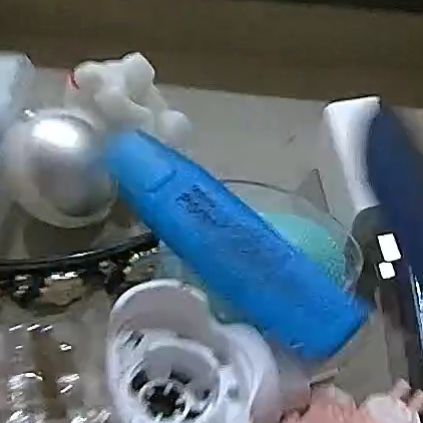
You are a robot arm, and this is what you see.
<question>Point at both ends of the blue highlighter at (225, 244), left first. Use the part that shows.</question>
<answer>(112, 135) and (343, 345)</answer>
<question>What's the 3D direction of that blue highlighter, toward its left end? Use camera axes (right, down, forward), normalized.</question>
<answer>[-0.69, -0.65, 0.33]</answer>
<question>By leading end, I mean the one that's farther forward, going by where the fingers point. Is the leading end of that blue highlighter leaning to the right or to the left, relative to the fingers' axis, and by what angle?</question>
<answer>43° left.</answer>
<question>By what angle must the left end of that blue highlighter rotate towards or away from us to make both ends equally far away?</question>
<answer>Turn it 17° towards us.</answer>
